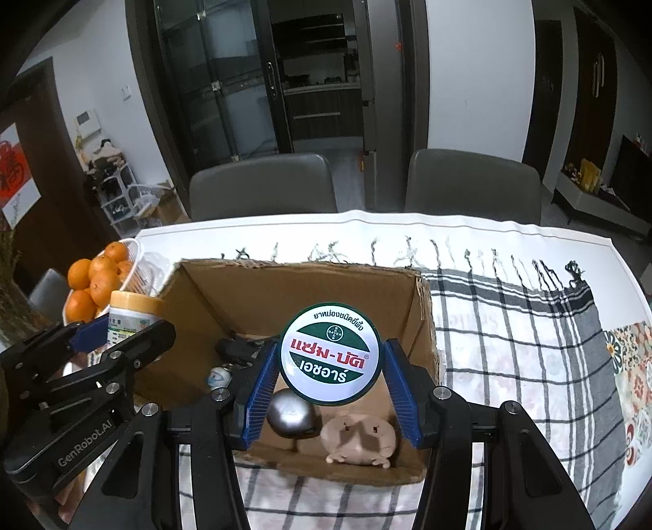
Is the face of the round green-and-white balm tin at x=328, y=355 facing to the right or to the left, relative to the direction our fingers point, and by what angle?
to the left by 4°
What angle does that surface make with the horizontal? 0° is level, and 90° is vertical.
18°
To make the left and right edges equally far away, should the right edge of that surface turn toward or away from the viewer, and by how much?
turn it away from the viewer by 3°
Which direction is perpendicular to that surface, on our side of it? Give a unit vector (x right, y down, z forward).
[-0.07, -0.46, -0.89]
